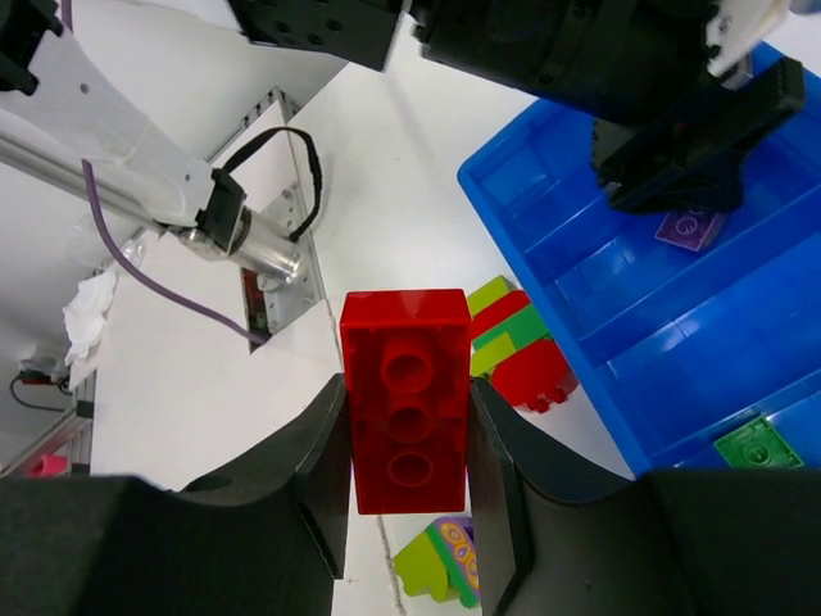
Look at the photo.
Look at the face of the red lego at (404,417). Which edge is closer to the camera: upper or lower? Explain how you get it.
Normal (right, down, forward): x=0.02, y=0.39, z=-0.92
Result: the upper edge
